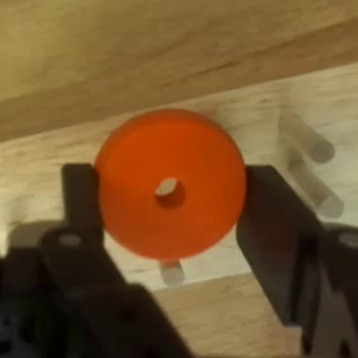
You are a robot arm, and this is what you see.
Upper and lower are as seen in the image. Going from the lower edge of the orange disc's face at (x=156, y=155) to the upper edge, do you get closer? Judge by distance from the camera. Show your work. Normal (right, down, forward): x=0.17, y=0.21, z=-0.96
Result: yes
